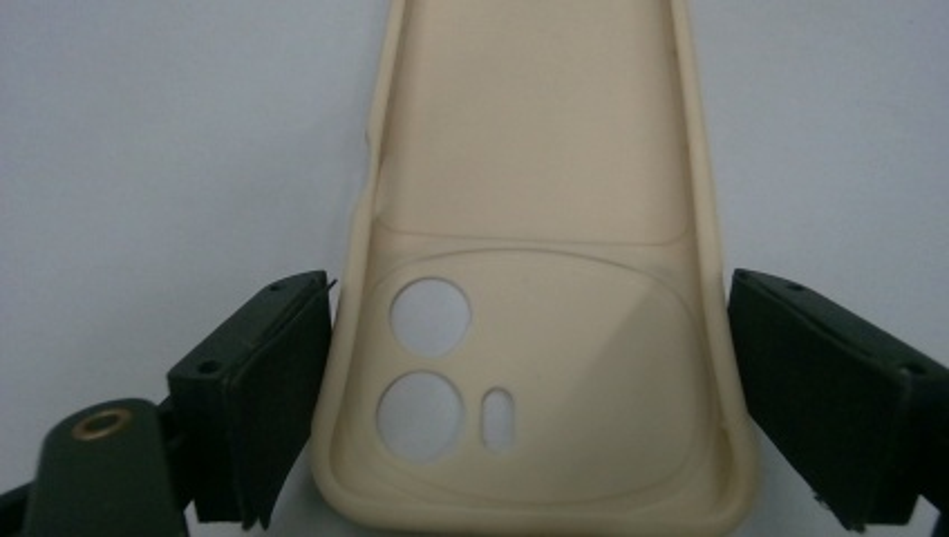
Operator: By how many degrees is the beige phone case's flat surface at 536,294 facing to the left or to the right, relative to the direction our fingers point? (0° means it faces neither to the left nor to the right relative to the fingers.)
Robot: 0 degrees
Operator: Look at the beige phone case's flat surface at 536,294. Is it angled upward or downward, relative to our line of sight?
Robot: Upward
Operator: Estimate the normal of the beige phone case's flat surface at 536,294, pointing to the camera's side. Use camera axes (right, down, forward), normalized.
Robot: (-0.01, -0.37, -0.93)
